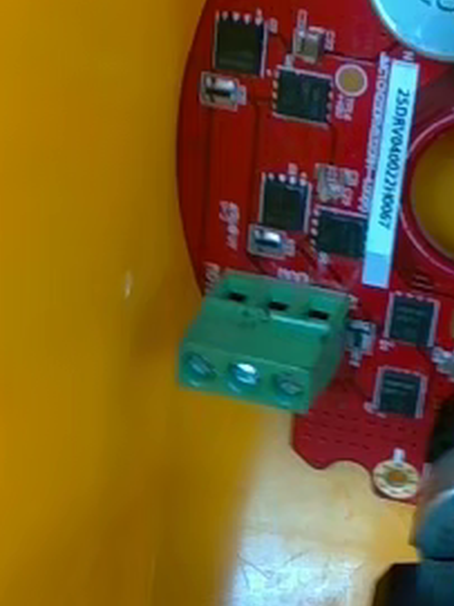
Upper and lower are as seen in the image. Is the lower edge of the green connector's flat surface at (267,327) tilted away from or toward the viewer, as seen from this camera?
Toward

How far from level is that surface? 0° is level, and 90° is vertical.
65 degrees

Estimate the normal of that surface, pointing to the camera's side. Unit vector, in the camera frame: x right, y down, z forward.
(-0.02, -0.70, -0.71)

